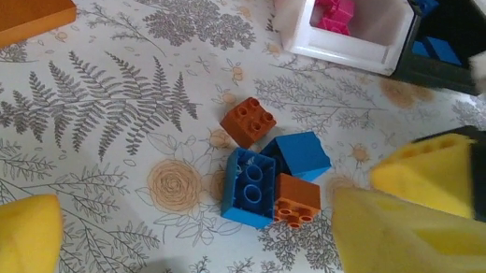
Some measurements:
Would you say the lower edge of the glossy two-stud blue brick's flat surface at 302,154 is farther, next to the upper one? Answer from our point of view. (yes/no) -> No
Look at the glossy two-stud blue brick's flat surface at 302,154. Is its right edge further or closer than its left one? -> Further
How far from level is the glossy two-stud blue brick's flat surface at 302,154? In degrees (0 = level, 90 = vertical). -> 1 deg
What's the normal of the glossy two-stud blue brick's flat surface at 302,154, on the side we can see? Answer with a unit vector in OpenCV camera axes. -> x=0.39, y=-0.50, z=-0.77
